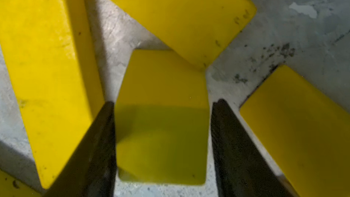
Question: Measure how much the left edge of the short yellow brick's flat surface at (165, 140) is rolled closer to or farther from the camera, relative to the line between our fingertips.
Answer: 2 deg farther.

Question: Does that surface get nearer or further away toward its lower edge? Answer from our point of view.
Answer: Further away.

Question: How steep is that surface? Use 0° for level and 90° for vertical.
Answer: 4 deg.

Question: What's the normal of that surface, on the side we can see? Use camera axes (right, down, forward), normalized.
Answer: [0.02, 0.59, -0.81]

